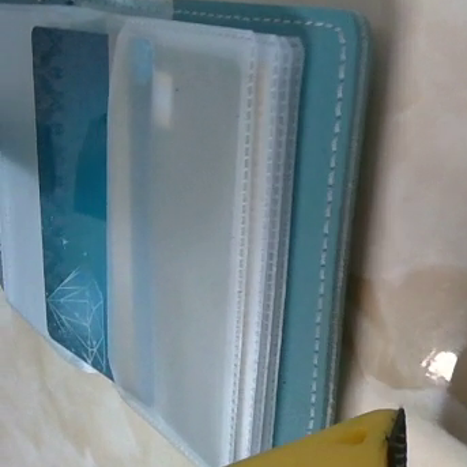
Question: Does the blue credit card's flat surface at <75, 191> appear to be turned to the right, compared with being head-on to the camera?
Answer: nope

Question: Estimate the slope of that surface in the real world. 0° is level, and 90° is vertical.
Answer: 1°

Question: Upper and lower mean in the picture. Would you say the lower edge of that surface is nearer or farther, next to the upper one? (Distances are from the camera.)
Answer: farther

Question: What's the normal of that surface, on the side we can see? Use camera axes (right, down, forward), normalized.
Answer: [-0.80, 0.14, -0.58]

